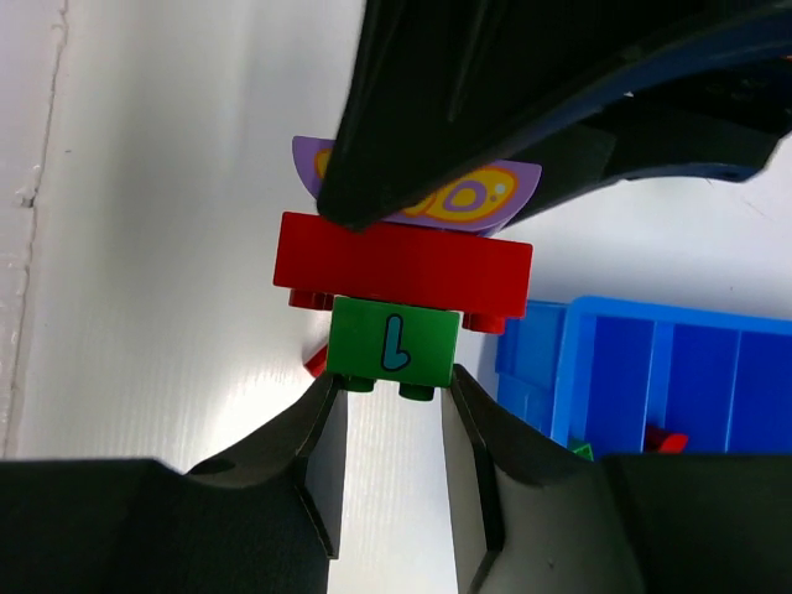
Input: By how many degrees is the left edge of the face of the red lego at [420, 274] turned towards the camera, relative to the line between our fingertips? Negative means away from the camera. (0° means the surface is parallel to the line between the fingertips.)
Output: 0
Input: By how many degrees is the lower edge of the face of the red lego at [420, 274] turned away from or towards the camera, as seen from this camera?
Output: Towards the camera by 3 degrees.
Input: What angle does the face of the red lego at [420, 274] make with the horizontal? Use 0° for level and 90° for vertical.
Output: 20 degrees.
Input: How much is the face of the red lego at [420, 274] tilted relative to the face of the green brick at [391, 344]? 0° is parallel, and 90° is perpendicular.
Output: 1 degree.
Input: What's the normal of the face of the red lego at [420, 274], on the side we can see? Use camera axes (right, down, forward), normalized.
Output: [-0.01, -0.01, -1.00]
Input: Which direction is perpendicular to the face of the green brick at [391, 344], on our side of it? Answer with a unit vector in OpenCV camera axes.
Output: [-0.02, 0.02, -1.00]
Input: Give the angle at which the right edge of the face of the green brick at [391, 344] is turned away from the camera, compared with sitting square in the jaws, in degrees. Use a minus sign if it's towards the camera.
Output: 0
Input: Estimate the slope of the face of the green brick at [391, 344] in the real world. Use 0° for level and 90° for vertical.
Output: 20 degrees.
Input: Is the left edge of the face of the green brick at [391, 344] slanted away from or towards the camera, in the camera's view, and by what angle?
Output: Away from the camera by 1 degree.
